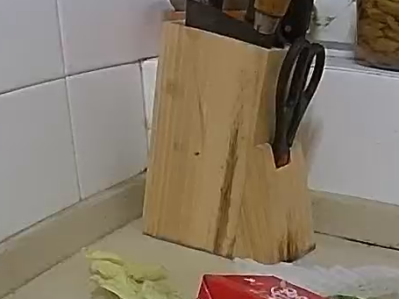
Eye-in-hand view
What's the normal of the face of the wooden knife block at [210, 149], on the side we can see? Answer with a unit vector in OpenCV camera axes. (-0.60, 0.21, -0.77)
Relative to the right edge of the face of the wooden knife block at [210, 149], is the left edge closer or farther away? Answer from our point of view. farther away
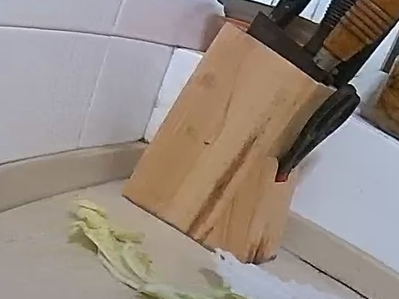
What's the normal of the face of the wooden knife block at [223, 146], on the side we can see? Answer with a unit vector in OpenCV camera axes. (-0.56, 0.00, -0.83)
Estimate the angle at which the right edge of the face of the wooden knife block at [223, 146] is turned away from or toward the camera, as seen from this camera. toward by 31 degrees
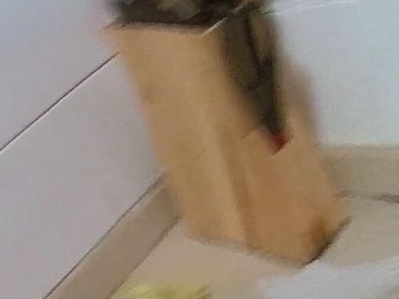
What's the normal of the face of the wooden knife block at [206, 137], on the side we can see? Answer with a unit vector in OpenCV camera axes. (-0.60, 0.53, -0.60)
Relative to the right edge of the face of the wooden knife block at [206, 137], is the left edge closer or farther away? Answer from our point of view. farther away
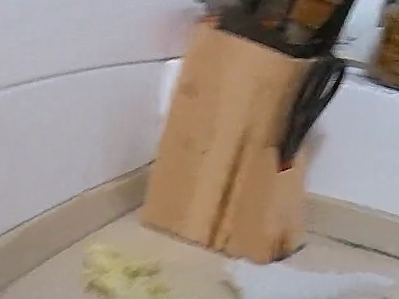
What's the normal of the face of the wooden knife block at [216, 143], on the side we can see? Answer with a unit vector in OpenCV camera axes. (-0.63, 0.15, -0.76)
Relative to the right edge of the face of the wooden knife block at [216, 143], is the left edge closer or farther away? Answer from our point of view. farther away
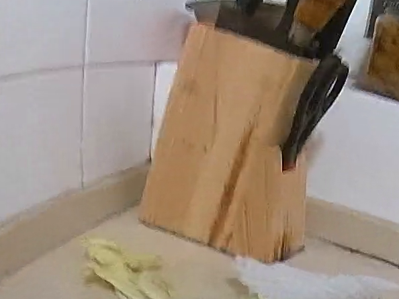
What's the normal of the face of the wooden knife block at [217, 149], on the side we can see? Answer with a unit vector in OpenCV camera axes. (-0.59, 0.13, -0.80)
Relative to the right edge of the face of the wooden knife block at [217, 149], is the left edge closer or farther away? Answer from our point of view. farther away
